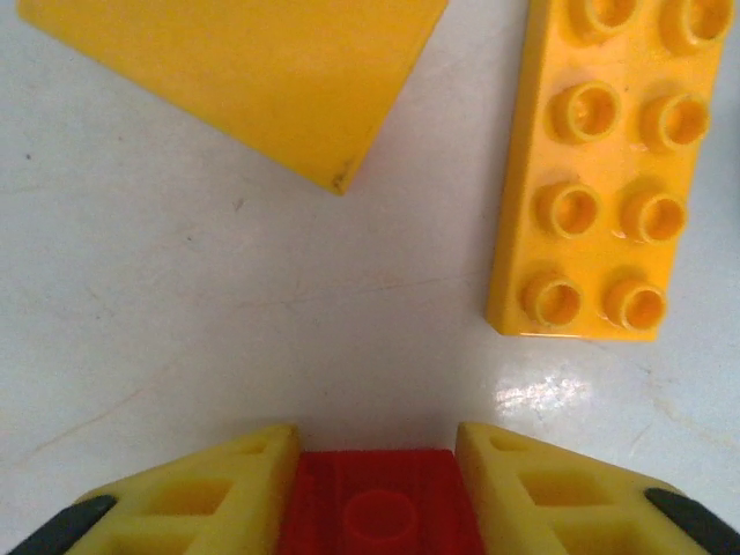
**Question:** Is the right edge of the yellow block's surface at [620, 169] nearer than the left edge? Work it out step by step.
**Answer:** Normal (right, down, forward): x=0.08, y=0.22, z=-0.97
Result: No.

